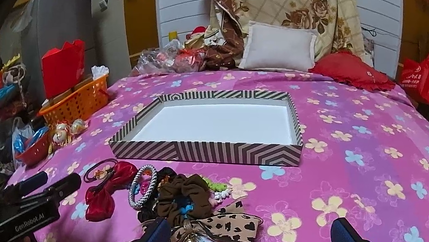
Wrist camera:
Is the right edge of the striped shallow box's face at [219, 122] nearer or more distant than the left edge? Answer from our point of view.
nearer
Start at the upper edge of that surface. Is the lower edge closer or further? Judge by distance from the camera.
closer
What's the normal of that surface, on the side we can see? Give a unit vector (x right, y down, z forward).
(-0.12, -0.88, -0.46)
